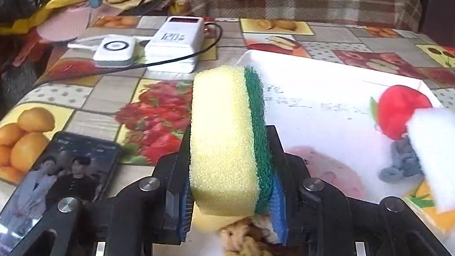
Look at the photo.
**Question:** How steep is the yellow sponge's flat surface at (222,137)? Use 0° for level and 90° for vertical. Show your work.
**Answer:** Normal (right, down, forward): (-0.14, -0.52, -0.84)
Up: (0.06, -0.78, -0.62)
Result: 23°.

